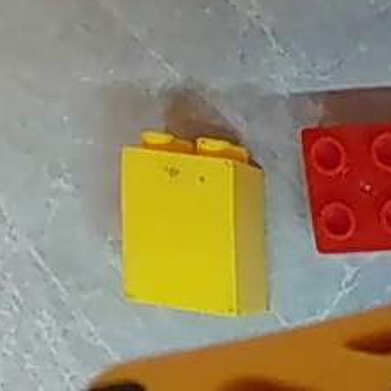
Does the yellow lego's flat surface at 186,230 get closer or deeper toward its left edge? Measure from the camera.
Deeper
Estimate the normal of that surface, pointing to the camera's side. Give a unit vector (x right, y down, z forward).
(-0.33, -0.03, -0.95)
